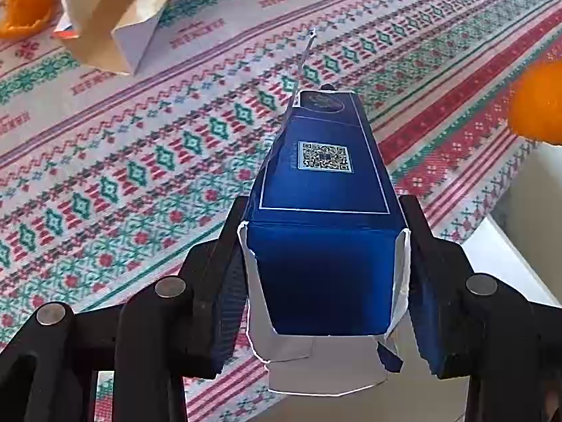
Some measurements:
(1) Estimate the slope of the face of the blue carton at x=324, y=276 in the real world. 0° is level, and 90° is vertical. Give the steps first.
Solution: Normal (right, down, forward): (-0.04, 0.40, -0.92)
Up: (0.17, -0.31, -0.94)
Result: 43°
